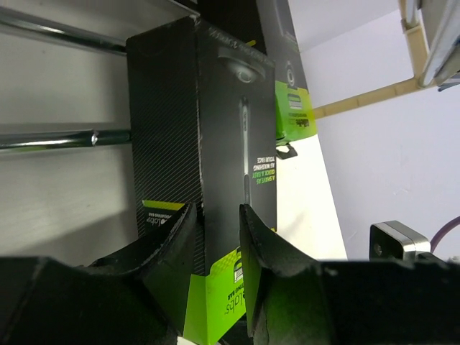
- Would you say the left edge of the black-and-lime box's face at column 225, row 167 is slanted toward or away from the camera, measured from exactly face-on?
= toward
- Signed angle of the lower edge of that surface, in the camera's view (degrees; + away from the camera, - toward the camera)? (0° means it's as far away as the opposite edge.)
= 2
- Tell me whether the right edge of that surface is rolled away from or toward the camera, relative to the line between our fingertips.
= away
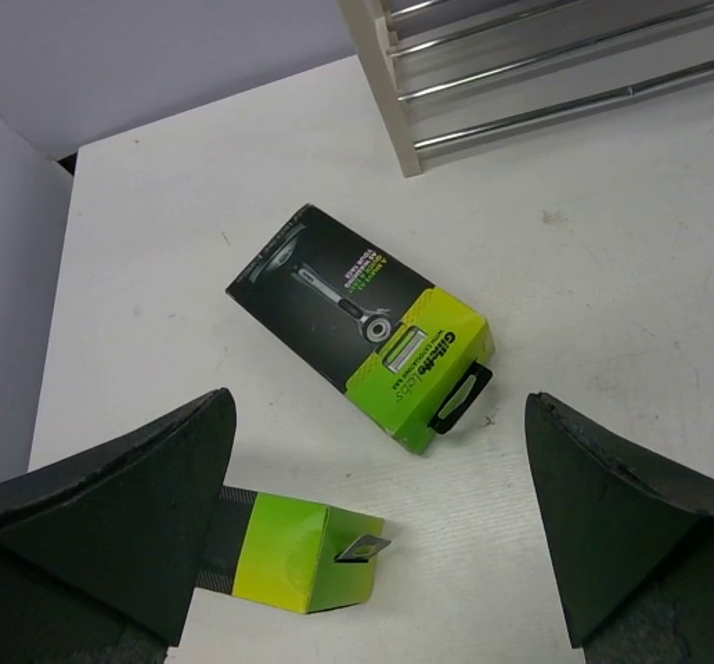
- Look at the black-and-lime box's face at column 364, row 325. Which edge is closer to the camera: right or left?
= right
